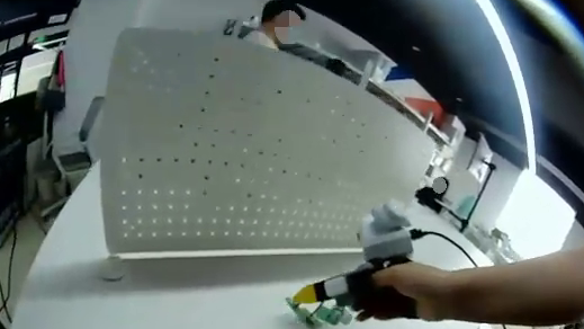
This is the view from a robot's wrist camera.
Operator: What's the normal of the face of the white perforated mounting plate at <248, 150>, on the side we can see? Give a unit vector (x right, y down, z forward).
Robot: [0.44, 0.34, -0.83]
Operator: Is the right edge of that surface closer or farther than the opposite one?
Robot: Farther
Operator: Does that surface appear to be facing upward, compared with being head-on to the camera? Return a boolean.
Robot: False
